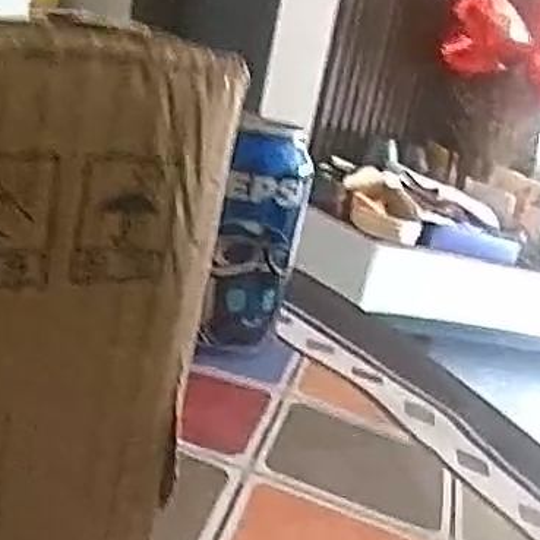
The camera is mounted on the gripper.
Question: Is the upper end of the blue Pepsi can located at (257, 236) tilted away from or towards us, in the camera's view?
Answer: Towards us.

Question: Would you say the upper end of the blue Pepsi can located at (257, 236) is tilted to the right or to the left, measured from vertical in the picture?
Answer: To the right.

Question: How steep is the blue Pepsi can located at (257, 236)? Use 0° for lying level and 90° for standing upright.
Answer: 86°.

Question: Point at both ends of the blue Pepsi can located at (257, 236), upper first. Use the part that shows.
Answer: (276, 120) and (236, 353)

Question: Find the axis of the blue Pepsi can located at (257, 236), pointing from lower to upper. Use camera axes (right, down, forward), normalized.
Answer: [0.19, -0.96, -0.22]

